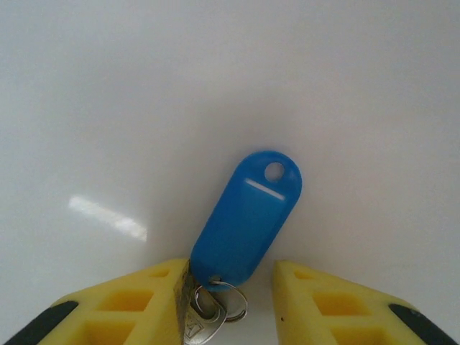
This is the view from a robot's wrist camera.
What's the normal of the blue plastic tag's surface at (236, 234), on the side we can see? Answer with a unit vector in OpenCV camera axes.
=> [-0.05, 0.19, -0.98]
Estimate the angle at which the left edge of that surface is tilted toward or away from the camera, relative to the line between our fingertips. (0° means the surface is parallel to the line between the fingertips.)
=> Away from the camera by 2°
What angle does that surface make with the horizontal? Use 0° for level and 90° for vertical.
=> 3°
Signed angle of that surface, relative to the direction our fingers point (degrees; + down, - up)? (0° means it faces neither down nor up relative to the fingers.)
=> -16
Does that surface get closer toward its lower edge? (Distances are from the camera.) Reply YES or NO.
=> NO
